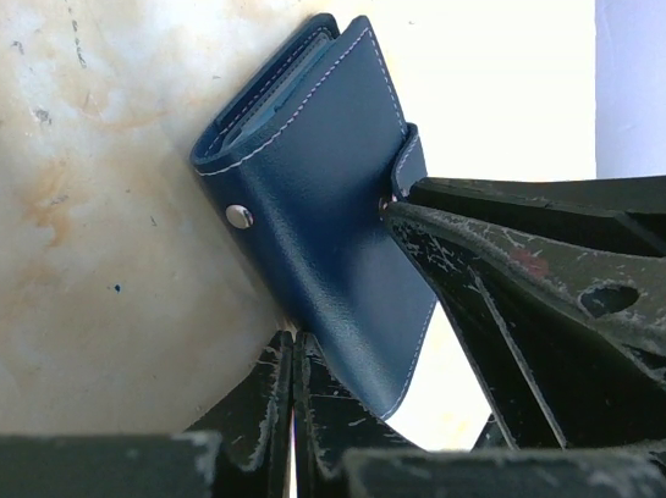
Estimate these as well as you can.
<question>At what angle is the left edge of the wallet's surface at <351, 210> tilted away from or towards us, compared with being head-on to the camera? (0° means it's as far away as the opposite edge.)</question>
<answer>56° towards</answer>
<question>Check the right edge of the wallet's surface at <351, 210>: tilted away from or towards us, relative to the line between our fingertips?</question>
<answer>away</answer>
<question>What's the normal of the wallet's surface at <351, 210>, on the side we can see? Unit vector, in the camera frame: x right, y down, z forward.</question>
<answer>(0.81, 0.04, -0.59)</answer>
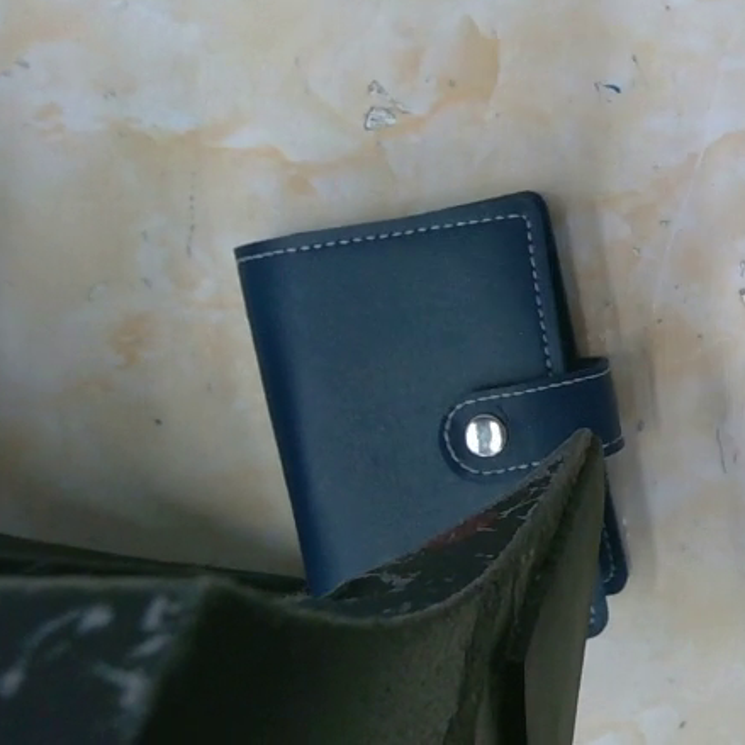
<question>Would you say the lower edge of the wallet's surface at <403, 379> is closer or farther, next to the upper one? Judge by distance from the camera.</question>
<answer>farther</answer>
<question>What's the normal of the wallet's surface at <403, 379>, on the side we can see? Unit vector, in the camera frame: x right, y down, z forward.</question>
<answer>(-0.43, 0.12, -0.89)</answer>
